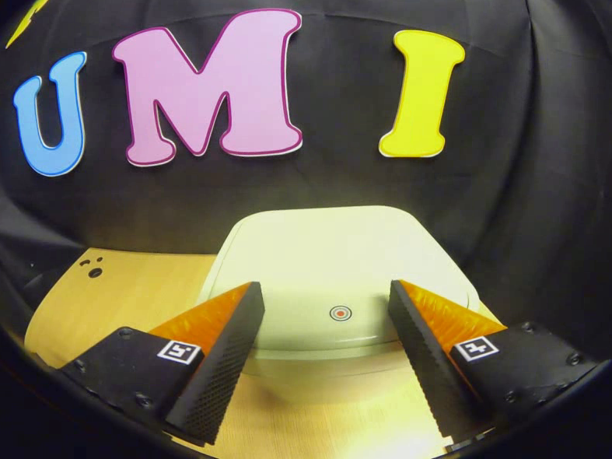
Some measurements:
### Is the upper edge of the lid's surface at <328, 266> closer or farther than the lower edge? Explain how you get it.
Normal (right, down, forward): x=-0.06, y=-0.84, z=-0.54
Result: Farther

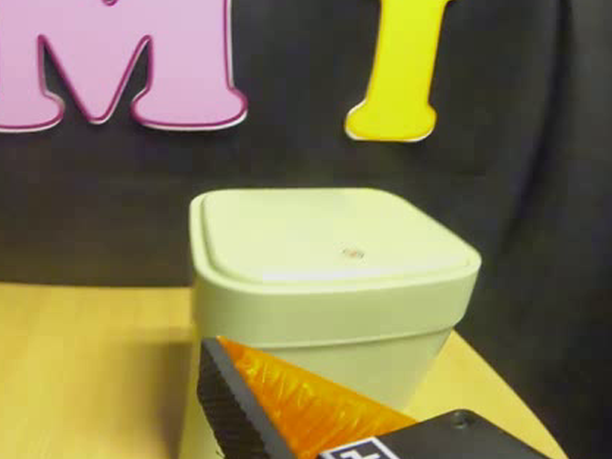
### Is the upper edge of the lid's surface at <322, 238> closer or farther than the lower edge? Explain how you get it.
Normal (right, down, forward): x=0.10, y=-0.92, z=-0.38
Result: Farther

